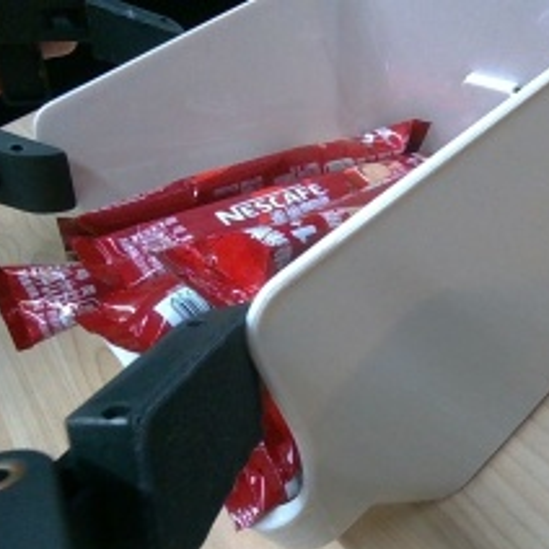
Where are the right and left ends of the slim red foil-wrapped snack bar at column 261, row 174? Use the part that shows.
column 429, row 129 and column 73, row 225

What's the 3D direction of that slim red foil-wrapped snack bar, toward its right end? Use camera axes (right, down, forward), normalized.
(0.91, -0.34, 0.25)

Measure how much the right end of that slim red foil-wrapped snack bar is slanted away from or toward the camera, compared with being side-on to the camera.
18° away

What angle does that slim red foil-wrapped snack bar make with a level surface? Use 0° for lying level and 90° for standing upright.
14°

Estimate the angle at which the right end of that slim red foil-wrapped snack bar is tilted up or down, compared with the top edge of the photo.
15° up

